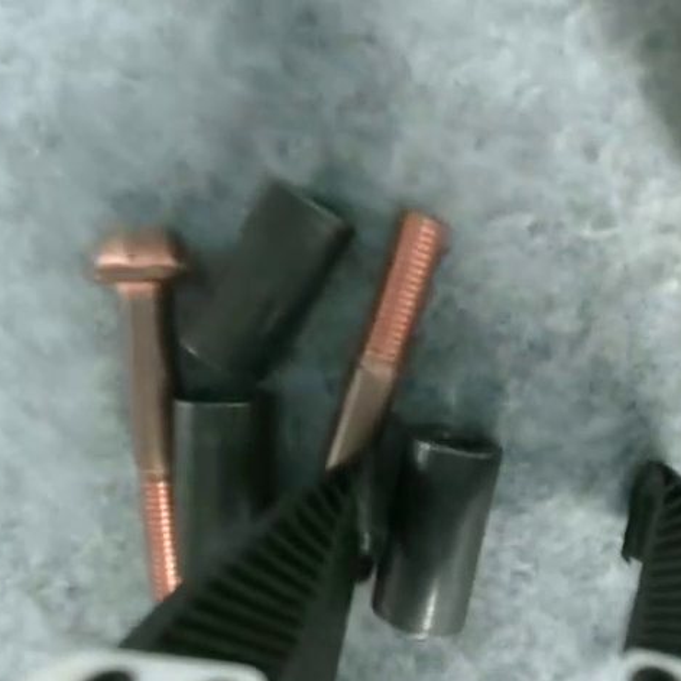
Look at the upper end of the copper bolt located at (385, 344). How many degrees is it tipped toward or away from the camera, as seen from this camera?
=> 5° toward
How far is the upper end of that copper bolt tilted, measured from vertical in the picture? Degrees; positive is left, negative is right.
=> -20
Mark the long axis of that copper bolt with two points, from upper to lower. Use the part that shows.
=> (430, 217) and (340, 472)
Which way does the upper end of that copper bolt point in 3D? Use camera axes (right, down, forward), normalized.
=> (0.33, -0.94, -0.10)
